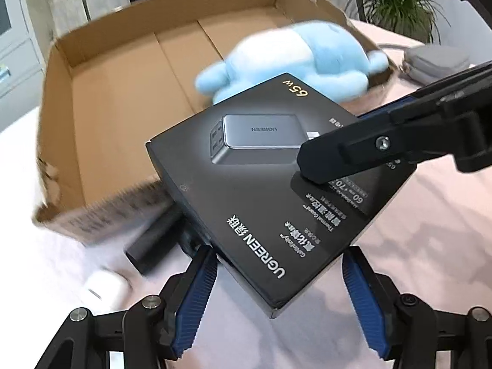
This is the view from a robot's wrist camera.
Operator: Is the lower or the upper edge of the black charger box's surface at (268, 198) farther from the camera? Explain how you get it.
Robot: Normal (right, down, forward): x=-0.04, y=-0.54, z=-0.84
Result: upper
